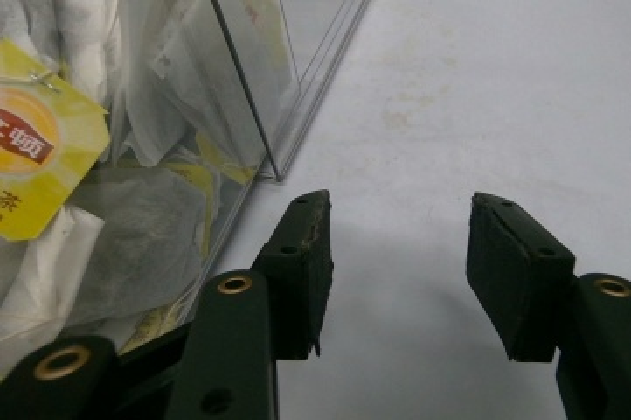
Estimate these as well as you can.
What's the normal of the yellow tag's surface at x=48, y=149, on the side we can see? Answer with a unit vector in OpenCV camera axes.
x=0.05, y=0.16, z=-0.99

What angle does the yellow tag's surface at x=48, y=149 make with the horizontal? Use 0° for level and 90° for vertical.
47 degrees

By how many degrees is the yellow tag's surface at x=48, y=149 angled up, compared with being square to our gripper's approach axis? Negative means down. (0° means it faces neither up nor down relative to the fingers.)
8

